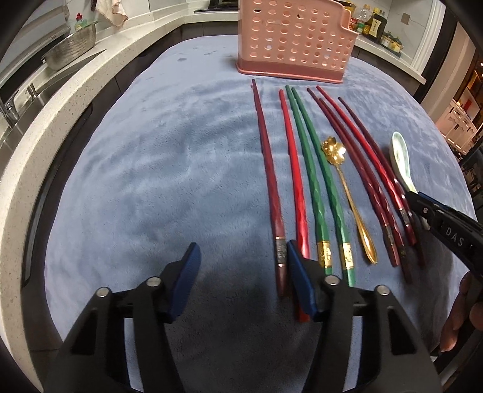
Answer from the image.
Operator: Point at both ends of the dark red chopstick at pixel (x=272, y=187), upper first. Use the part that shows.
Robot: (x=252, y=79) and (x=283, y=296)
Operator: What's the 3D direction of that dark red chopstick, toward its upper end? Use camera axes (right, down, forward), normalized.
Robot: x=-0.05, y=-0.90, z=0.44
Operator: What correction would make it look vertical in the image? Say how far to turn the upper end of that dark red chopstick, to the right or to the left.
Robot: Turn it 8 degrees to the right
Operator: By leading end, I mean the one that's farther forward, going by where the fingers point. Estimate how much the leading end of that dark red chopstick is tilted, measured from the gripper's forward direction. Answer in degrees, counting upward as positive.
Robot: 49
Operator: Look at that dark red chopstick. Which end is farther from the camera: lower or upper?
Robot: The upper end
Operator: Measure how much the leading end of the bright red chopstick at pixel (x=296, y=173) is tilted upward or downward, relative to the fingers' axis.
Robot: 48 degrees upward
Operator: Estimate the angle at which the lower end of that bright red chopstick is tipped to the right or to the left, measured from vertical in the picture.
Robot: 8 degrees to the right
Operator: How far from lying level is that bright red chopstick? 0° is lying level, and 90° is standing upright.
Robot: 0 degrees
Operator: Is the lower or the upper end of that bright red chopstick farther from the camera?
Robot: The upper end
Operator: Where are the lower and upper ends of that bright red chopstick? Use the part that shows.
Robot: (x=303, y=259) and (x=280, y=89)
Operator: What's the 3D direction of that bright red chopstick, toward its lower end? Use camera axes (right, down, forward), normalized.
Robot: x=-0.04, y=0.89, z=-0.45
